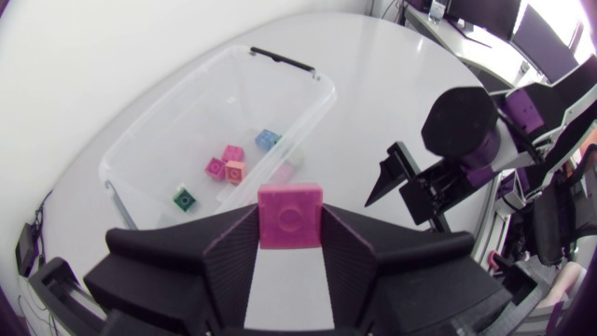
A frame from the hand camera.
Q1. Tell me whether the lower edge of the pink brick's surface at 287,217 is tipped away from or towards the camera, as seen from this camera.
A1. away

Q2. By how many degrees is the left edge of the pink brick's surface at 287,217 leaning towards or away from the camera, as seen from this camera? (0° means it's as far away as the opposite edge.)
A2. 0°

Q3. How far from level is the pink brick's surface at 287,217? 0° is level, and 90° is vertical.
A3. 35°

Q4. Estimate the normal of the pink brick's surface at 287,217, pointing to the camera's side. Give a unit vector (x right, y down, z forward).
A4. x=0.06, y=0.13, z=-0.99

